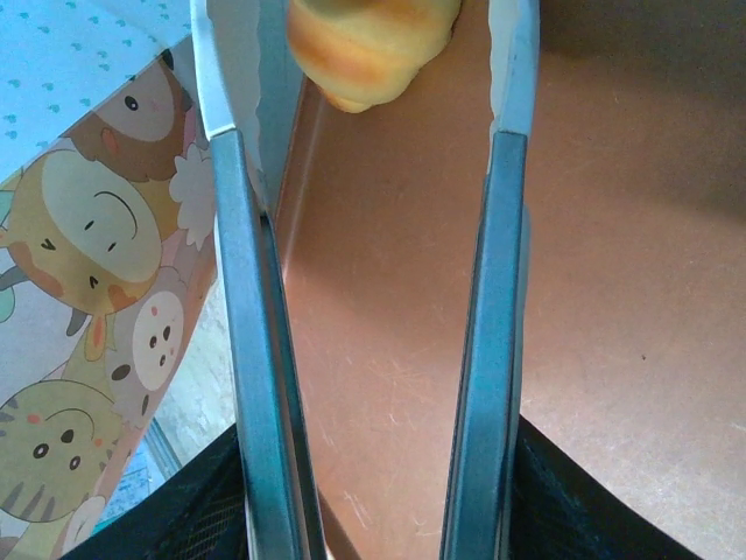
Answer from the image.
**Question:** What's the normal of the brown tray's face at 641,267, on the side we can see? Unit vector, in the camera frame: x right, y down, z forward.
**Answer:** x=-0.76, y=0.17, z=-0.62

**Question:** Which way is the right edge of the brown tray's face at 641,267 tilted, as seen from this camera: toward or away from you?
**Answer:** toward

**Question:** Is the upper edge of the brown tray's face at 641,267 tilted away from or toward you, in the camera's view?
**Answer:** toward

